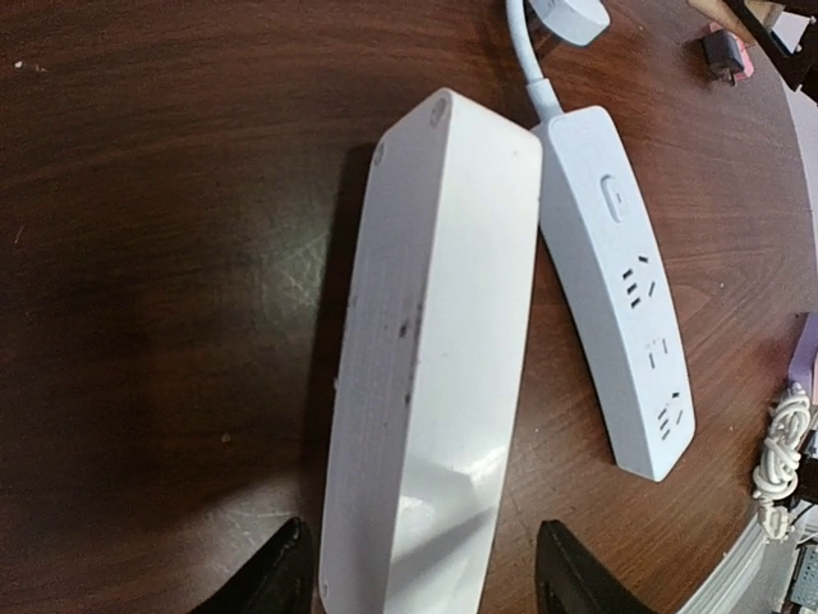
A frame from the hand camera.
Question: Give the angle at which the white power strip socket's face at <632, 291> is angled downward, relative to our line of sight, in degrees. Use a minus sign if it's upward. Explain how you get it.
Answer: Normal (right, down, forward): (0.43, -0.01, -0.90)
Result: -3

